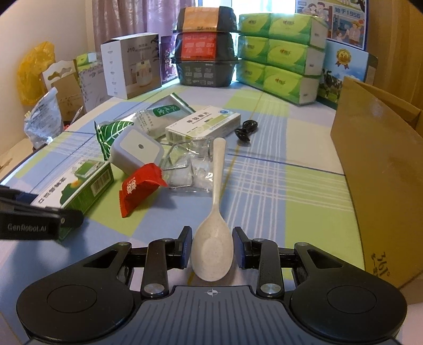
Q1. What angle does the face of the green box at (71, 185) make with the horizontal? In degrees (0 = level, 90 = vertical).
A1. 5°.

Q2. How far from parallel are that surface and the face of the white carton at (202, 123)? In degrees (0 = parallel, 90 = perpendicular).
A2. 5°.

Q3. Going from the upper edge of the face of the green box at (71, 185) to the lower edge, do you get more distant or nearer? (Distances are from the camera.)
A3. Nearer.

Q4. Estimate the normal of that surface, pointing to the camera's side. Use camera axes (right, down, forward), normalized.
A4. [0.06, -0.81, -0.58]

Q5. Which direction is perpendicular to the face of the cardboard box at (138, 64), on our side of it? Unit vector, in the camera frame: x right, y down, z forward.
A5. [0.79, 0.40, -0.46]

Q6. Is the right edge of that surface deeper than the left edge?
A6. Yep.

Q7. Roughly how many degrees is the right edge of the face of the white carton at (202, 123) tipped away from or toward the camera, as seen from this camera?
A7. 4° toward.

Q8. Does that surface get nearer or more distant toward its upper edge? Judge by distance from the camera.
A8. More distant.

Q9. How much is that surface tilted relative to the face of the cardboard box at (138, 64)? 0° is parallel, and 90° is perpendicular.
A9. 89°.

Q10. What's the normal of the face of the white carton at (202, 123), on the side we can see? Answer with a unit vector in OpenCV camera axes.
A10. [0.00, -0.76, -0.64]

